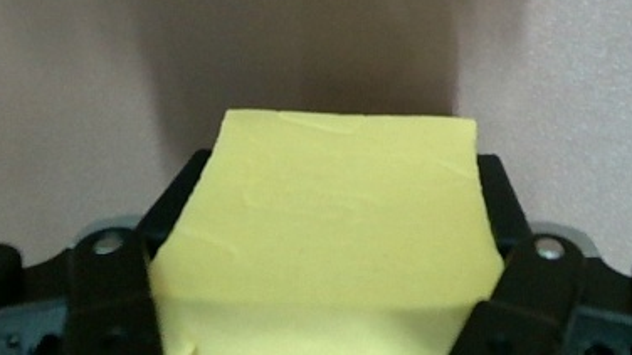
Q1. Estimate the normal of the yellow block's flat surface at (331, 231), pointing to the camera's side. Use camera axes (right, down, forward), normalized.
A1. (0.00, -0.79, -0.62)

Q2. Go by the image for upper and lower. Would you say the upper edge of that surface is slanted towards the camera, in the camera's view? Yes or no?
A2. no

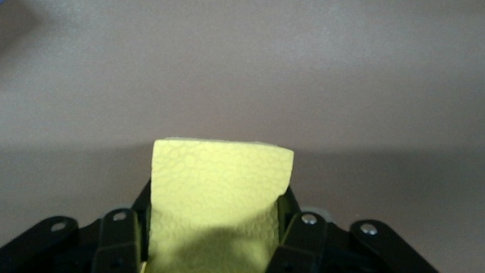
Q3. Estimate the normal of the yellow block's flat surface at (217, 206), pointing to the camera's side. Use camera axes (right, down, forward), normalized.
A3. (0.16, 0.00, -0.99)

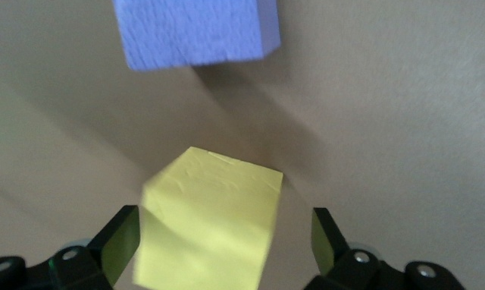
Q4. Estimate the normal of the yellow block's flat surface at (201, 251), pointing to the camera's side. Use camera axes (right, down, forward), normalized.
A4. (-0.22, 0.36, -0.91)

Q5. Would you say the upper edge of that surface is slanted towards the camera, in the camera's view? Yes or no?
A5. yes

